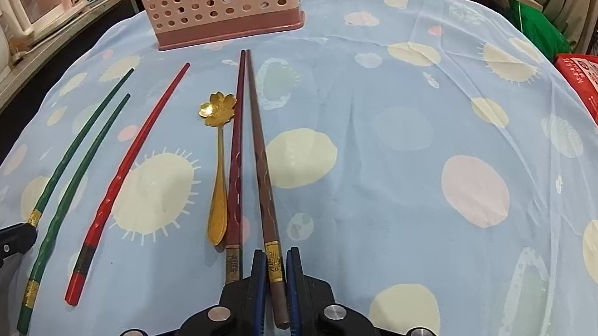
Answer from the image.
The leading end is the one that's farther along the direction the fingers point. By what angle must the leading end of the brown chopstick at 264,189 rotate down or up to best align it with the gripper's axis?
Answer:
Turn it 38° down.
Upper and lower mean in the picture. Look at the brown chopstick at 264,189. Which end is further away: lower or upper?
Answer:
Upper.
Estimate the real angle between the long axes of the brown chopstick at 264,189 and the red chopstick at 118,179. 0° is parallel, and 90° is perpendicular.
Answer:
15°.
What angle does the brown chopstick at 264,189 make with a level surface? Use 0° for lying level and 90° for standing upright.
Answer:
1°.
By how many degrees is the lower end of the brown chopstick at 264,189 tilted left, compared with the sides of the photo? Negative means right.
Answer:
-7
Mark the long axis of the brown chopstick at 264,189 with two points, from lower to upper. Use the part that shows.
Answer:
284,328 and 247,50
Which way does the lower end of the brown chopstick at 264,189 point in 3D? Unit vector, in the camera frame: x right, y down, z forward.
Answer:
[0.18, 0.74, -0.65]
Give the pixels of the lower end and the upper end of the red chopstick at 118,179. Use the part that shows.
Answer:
70,304 and 188,63
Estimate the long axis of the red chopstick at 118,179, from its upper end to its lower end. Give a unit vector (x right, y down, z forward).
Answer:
[-0.08, 0.77, -0.63]
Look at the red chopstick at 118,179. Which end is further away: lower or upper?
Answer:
Upper.
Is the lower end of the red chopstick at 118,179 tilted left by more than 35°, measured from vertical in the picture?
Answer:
No.
